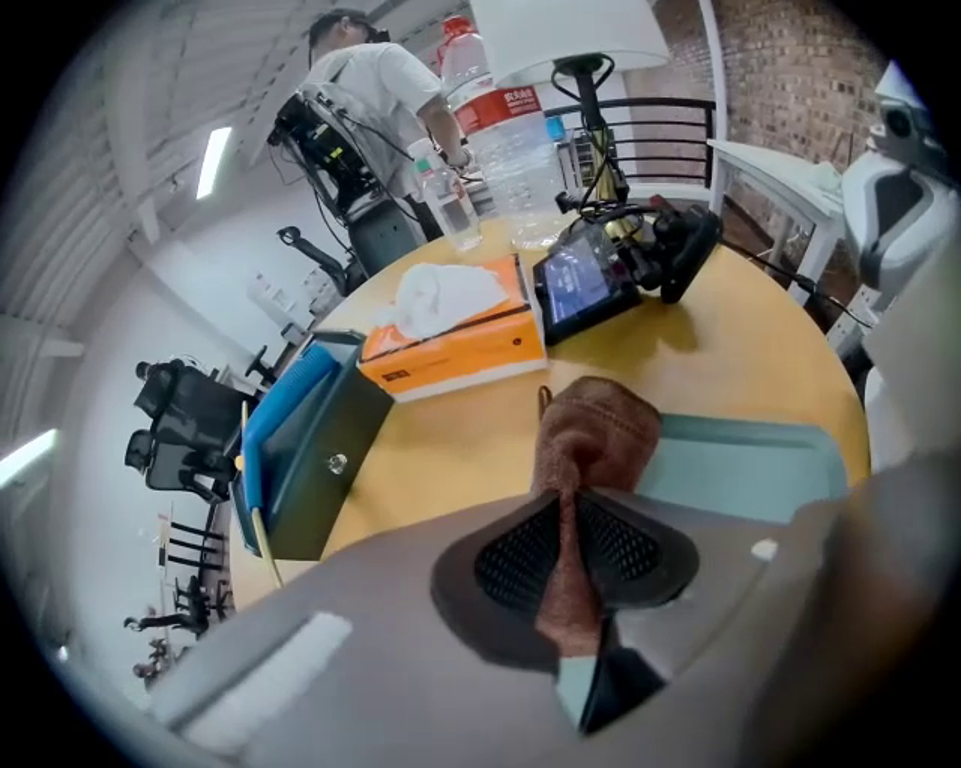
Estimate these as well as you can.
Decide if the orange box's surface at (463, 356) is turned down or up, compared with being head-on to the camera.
Down
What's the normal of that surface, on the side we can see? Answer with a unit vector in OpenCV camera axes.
(0.00, 0.82, -0.57)
